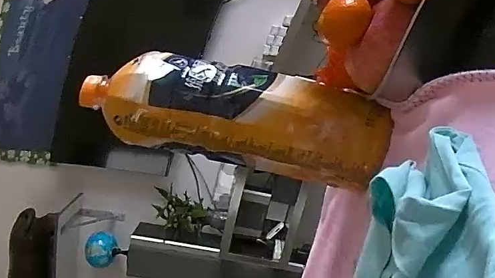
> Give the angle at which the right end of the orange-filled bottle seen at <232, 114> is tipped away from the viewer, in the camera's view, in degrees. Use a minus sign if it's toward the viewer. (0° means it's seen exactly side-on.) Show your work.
Ends: right <385, 157>; left <81, 87>
Axis, left to right (right, down, forward): (0.96, 0.28, -0.04)
Result: -5
